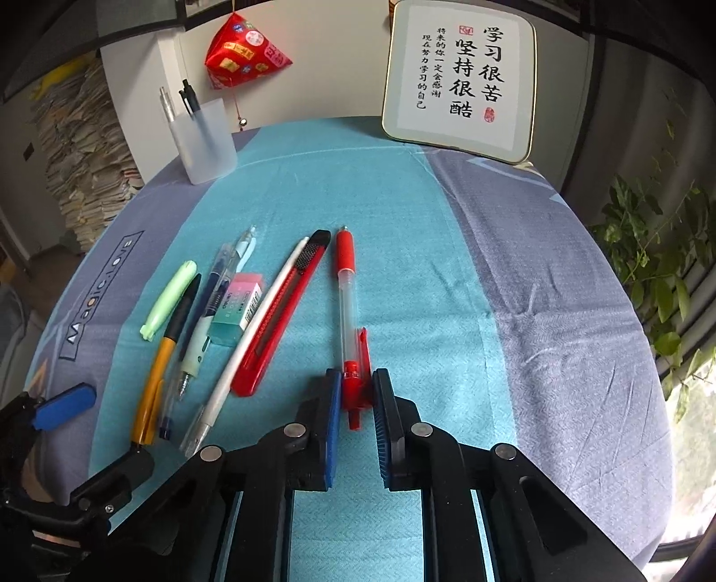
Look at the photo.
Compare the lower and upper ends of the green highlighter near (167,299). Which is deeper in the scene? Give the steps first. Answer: Ends: upper (193,260); lower (144,340)
Axis, lower to upper (right, down, forward): x=0.24, y=-0.77, z=0.59
Result: Upper
